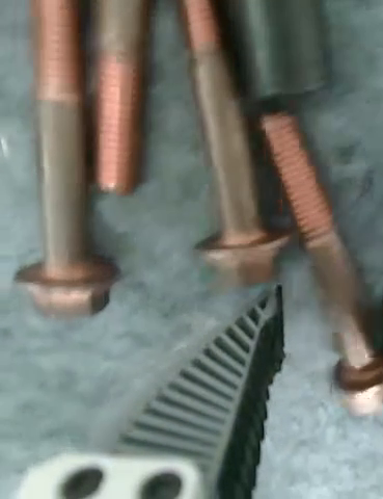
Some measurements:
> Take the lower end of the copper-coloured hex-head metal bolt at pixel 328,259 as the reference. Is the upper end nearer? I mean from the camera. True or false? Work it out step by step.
Ends: upper 277,111; lower 381,408
Axis, lower to upper (right, down, forward): x=-0.38, y=-0.90, z=-0.20
Result: true
